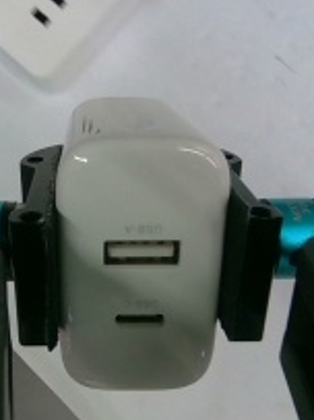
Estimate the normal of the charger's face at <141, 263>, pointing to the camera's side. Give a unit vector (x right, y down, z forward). x=0.13, y=0.35, z=-0.93
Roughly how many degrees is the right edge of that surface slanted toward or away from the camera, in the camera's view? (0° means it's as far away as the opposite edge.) away by 6 degrees
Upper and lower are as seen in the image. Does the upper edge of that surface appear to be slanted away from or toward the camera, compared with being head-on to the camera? toward
